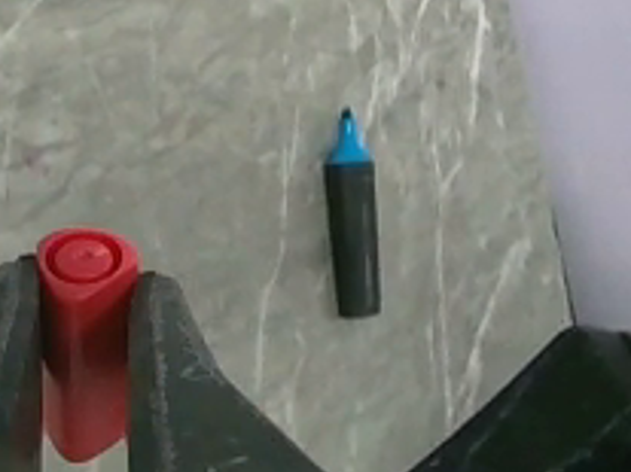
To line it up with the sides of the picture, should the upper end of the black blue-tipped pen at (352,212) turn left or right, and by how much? Turn it right by 4°.
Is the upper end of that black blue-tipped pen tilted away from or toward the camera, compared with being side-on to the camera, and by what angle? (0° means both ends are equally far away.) 0°.
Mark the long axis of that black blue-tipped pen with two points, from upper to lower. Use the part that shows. (345,108) and (359,318)
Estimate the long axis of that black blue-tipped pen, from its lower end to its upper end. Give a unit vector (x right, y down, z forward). x=-0.06, y=-1.00, z=-0.01
